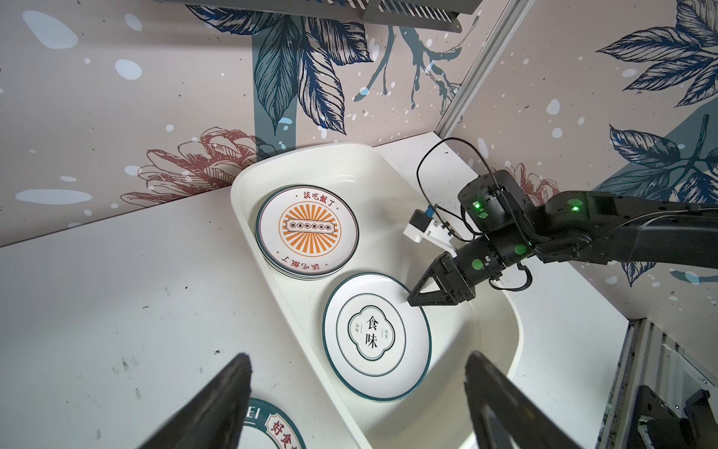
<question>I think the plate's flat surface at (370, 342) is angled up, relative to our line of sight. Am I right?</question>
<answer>Yes</answer>
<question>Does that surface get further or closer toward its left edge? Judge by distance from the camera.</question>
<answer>Closer</answer>
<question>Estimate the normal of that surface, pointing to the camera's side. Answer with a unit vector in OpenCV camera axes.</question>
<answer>[0.30, -0.58, -0.76]</answer>
